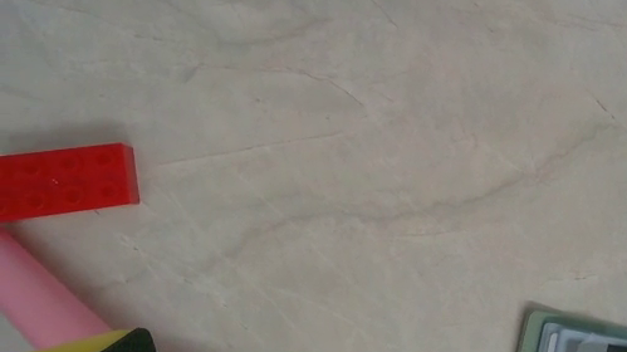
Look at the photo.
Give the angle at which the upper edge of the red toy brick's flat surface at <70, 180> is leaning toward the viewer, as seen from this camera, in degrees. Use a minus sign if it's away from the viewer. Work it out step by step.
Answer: Normal (right, down, forward): [0.13, 0.03, -0.99]
Result: 2
